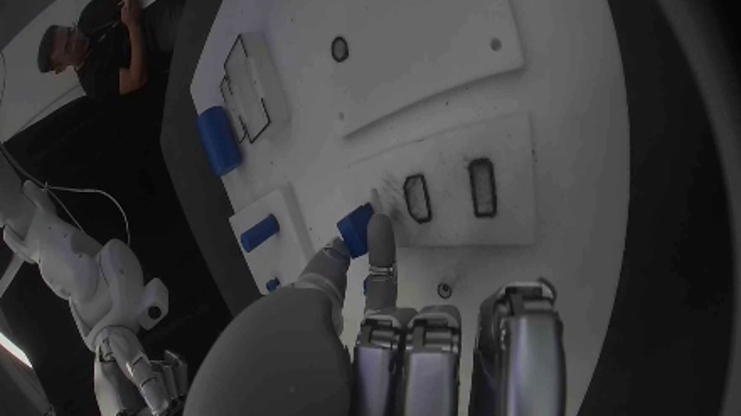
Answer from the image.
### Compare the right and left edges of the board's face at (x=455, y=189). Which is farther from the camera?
Left

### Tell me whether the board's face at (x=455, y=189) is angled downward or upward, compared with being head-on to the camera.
Down

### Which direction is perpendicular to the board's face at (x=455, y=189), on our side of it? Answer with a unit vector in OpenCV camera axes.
(-0.53, 0.41, -0.74)

